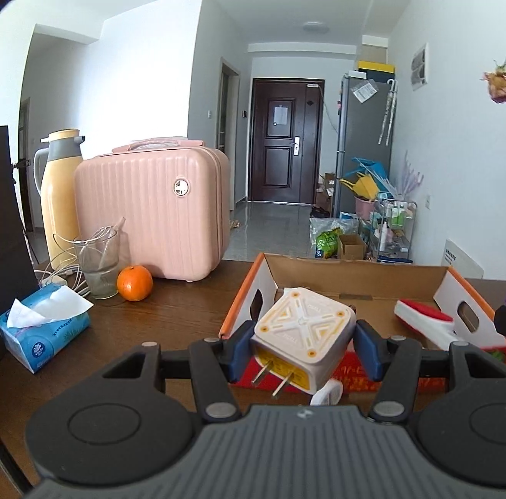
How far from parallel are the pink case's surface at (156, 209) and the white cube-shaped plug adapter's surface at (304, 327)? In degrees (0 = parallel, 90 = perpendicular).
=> 75°
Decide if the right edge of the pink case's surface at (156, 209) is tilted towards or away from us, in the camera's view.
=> towards
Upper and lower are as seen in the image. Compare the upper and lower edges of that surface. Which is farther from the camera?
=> lower
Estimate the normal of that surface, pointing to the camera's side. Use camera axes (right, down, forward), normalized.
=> [-0.16, 0.36, -0.92]
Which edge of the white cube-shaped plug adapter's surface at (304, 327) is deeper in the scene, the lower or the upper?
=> upper
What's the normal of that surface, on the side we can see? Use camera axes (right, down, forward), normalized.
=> [-0.17, -0.81, -0.56]
